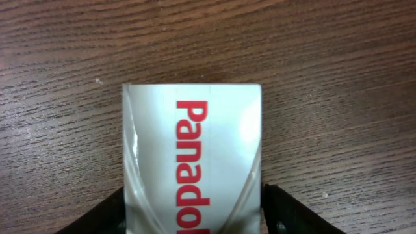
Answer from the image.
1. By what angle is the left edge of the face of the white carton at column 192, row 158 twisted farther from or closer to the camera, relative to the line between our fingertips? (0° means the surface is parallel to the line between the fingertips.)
5 degrees closer.
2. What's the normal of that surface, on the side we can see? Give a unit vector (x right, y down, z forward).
x=0.10, y=0.07, z=-0.99
